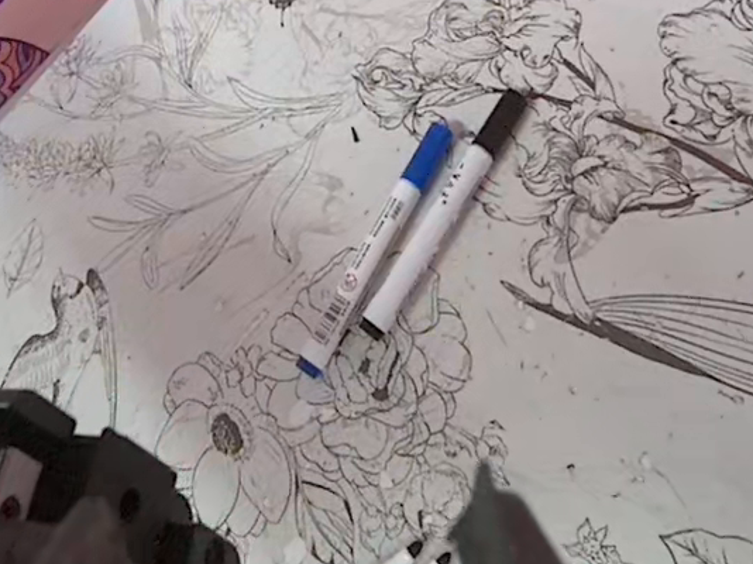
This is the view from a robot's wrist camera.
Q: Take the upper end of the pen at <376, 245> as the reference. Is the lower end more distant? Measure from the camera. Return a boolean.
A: False
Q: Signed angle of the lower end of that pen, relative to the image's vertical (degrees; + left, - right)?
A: 30
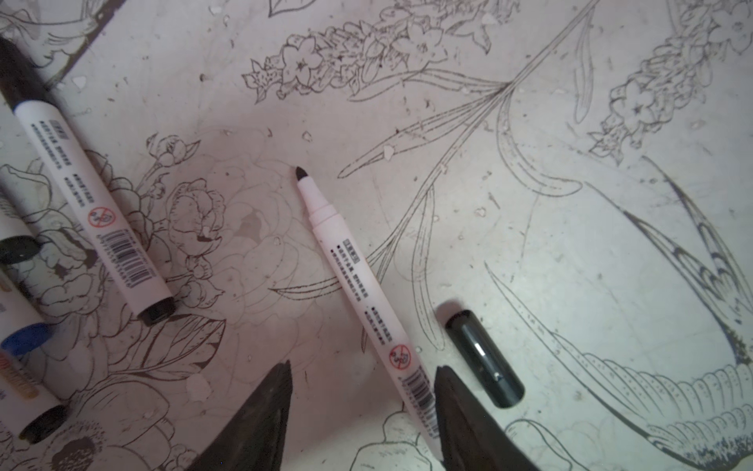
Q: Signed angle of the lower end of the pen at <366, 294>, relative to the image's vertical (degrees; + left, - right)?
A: -28
